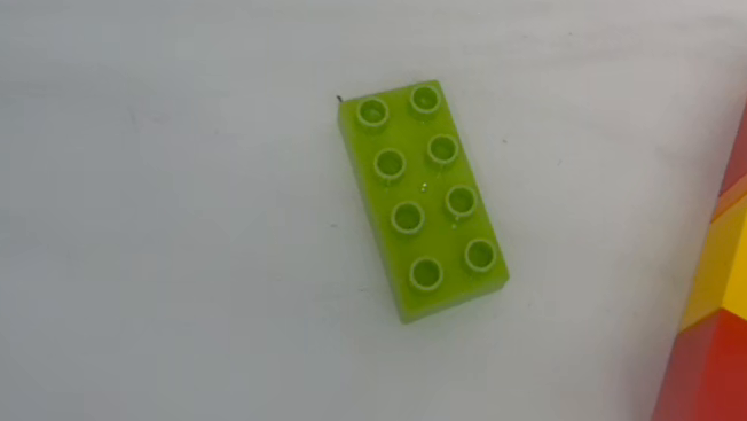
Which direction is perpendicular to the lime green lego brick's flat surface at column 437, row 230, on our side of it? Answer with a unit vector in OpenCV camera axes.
x=0.06, y=-0.35, z=-0.93
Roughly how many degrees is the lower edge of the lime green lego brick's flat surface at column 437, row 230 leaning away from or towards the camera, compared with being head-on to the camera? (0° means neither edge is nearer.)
20 deg towards
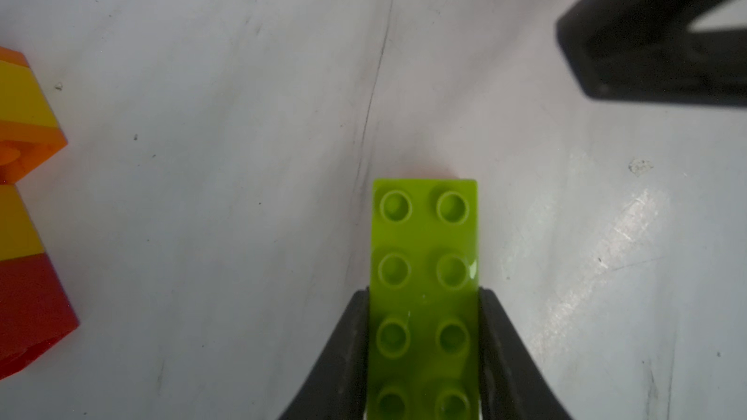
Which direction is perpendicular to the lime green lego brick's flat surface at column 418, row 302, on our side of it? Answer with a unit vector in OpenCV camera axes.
x=-0.15, y=0.00, z=-0.99
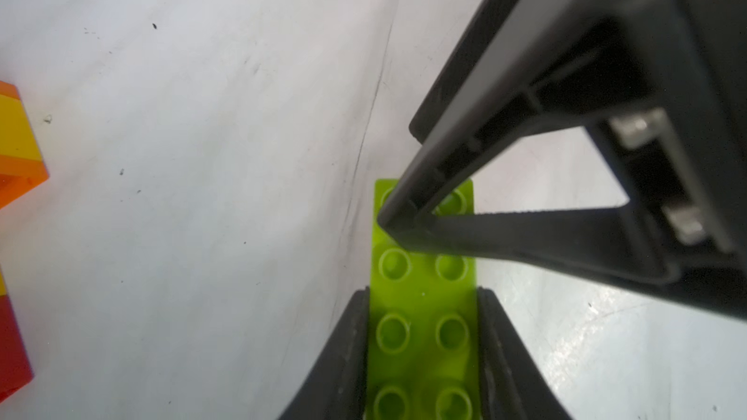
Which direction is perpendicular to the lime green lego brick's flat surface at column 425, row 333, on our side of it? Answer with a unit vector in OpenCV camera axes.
x=-0.10, y=-0.14, z=-0.99
